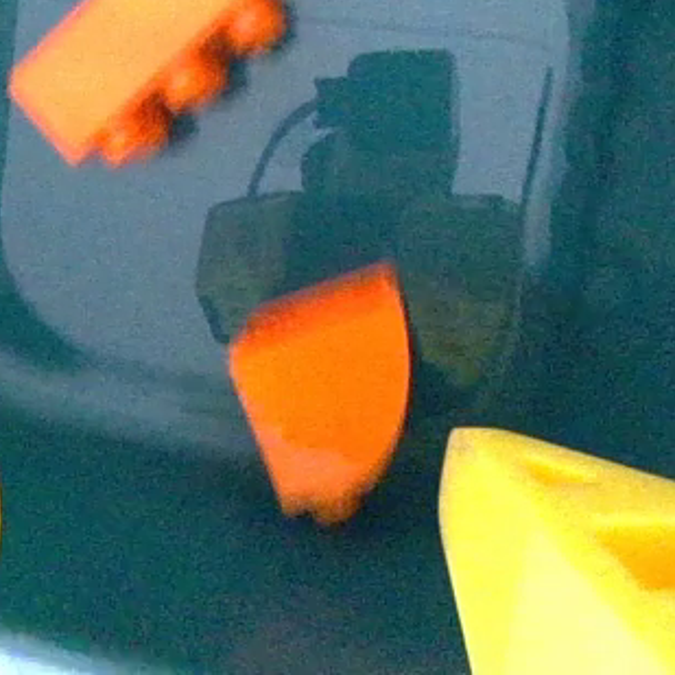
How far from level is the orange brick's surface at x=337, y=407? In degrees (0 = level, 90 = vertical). 4°.
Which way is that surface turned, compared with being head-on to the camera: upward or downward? Downward.
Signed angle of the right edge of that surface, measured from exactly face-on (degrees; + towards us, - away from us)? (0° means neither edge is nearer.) 2
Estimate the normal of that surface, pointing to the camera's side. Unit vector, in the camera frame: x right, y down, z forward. [-0.03, 0.19, -0.98]
